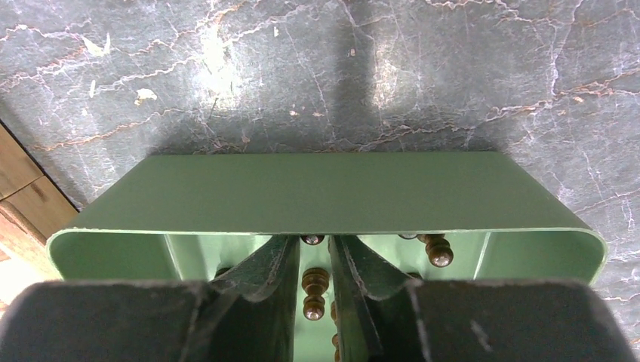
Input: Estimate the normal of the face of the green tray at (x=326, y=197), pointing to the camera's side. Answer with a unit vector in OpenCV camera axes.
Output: x=-0.03, y=-0.87, z=-0.49
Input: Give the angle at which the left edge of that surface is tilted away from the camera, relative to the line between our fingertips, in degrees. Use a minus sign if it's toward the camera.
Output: 1
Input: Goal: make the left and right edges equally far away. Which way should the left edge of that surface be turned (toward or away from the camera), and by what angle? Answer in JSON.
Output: {"turn": "toward", "degrees": 2}
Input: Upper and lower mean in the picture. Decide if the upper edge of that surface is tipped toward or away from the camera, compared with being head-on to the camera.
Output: Away
